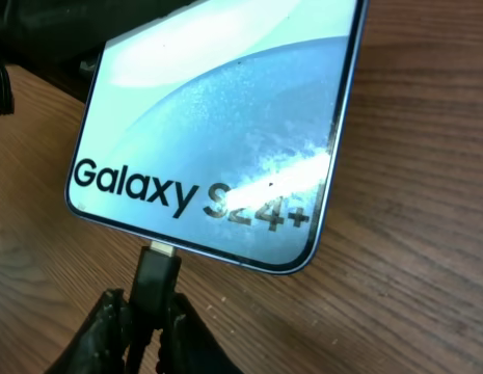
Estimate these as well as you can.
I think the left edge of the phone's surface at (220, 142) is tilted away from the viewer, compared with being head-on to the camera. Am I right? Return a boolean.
True
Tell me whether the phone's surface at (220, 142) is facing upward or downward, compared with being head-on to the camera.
Up.
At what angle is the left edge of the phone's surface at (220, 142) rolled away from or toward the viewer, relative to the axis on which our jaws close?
Away by 26 degrees.
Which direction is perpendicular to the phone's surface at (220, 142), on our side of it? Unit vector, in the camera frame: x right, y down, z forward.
[-0.20, -0.16, -0.97]
